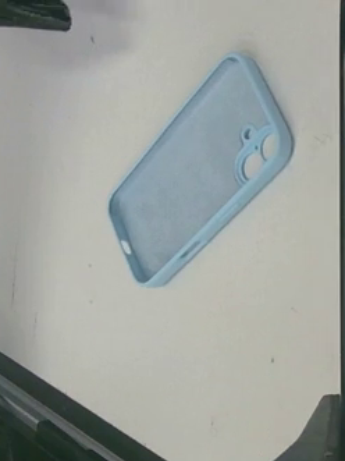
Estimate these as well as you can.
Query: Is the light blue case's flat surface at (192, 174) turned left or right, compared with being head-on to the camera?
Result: left
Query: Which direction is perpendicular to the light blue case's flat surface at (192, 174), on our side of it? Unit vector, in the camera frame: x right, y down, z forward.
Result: [-0.78, -0.07, -0.62]
